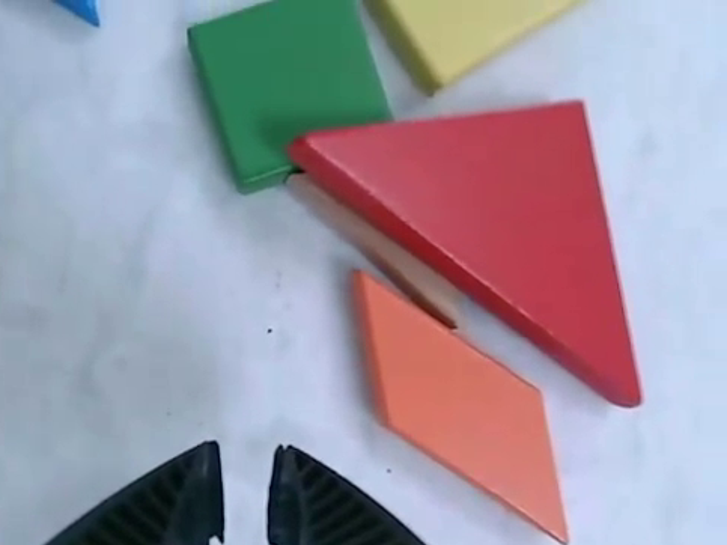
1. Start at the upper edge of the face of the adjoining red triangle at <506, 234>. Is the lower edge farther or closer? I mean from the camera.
Closer.
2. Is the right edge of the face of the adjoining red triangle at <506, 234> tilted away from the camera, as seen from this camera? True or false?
True.
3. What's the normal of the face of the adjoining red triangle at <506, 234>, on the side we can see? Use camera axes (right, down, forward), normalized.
(0.39, -0.14, -0.91)
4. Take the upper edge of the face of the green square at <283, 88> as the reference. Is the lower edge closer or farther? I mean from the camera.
Closer.
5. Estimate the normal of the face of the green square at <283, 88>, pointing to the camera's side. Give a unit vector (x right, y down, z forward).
(0.21, -0.12, -0.97)
